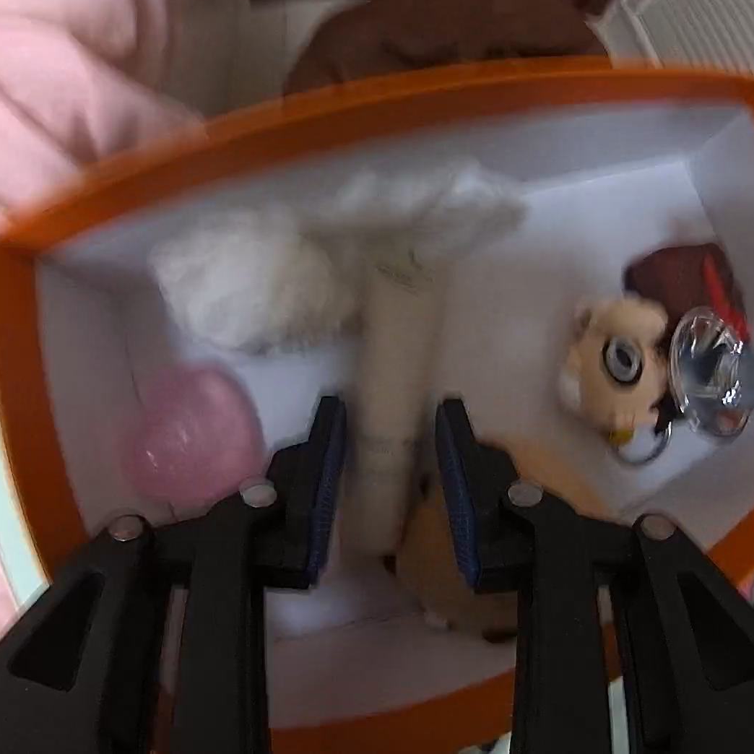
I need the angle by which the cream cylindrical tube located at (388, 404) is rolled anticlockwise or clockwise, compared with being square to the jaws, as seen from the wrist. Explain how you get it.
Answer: Ends: upper (408, 253); lower (368, 554)
Axis, lower to upper (right, down, forward): (0.13, -0.99, -0.03)
Fingers: (0.01, -0.43, 0.90)
Result: 8° clockwise
